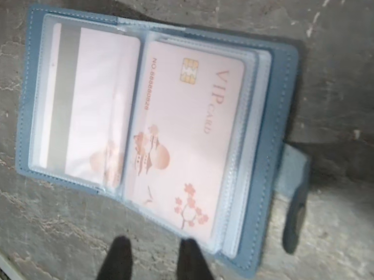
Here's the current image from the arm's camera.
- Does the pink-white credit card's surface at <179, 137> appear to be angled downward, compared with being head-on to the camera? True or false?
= True.
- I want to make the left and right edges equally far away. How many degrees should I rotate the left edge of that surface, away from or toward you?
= Turn it 29 degrees toward me.
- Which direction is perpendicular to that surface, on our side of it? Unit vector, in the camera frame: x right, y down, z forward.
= (-0.46, 0.18, -0.87)
